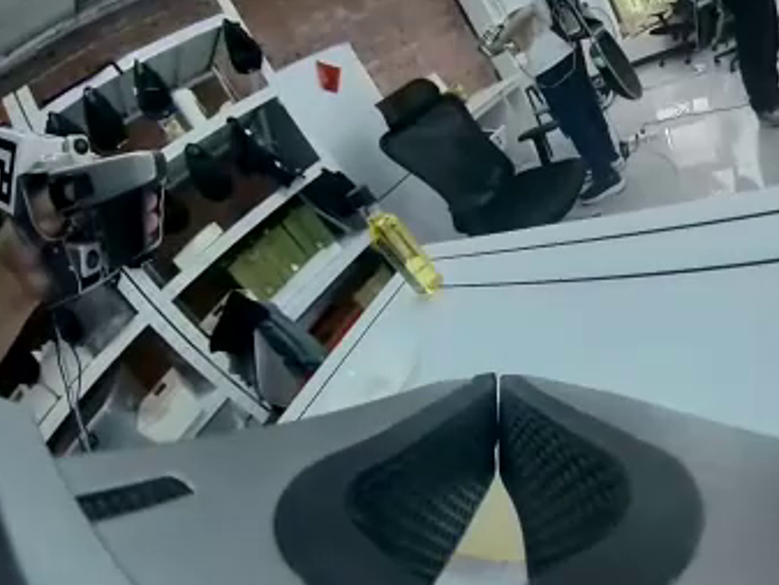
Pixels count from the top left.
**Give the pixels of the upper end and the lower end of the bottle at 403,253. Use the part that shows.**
372,214 and 435,290

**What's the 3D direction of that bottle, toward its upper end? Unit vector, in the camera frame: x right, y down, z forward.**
x=-0.64, y=-0.70, z=-0.31

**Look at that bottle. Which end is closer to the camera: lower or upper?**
The upper end.

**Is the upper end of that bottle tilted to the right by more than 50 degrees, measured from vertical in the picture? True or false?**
False.

